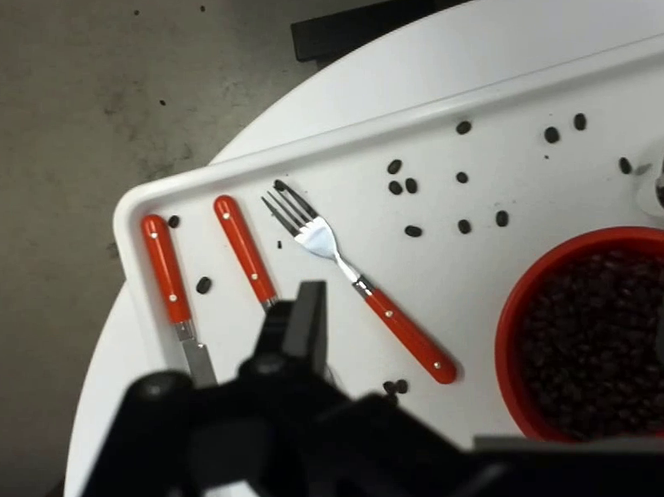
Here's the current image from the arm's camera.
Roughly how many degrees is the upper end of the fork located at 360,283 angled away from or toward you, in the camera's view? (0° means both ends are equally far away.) 4° away.
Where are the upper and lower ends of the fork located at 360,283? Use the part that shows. 268,187 and 454,380
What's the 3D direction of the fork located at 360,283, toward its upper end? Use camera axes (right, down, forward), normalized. x=-0.68, y=-0.71, z=0.14
